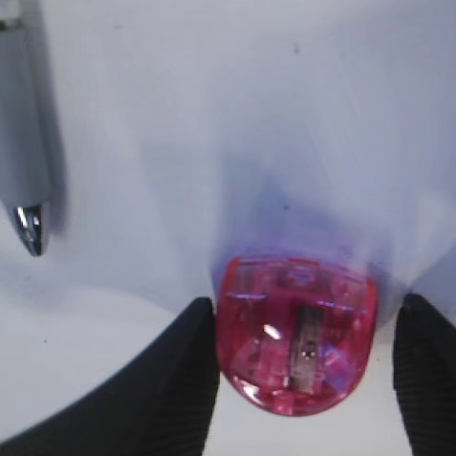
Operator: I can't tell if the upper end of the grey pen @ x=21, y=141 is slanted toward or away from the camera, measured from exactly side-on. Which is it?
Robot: toward
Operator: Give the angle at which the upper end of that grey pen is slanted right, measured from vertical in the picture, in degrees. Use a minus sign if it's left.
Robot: -4
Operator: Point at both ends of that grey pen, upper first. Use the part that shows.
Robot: x=12, y=19 and x=30, y=256
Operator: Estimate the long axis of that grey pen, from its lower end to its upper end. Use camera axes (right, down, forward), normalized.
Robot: (0.13, -0.83, -0.55)
